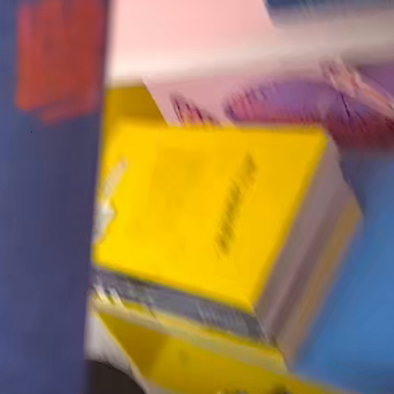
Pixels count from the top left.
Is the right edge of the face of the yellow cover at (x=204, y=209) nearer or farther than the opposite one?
Nearer

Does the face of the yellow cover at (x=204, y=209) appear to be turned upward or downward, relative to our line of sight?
Upward

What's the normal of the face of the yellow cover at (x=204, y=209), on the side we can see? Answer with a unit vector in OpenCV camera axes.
x=-0.44, y=-0.61, z=-0.66

